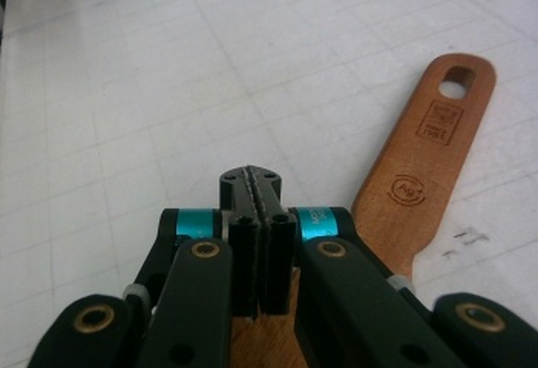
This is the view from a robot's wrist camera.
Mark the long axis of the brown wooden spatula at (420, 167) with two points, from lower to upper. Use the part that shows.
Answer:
(377, 264) and (470, 55)
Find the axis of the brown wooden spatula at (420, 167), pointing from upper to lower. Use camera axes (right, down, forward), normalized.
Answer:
(-0.49, 0.72, -0.49)
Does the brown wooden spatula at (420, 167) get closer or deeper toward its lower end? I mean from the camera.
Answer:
closer
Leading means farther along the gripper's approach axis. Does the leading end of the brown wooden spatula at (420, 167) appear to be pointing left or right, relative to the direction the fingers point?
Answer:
right
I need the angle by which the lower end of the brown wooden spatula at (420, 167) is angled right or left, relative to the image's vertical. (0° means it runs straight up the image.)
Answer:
24 degrees left
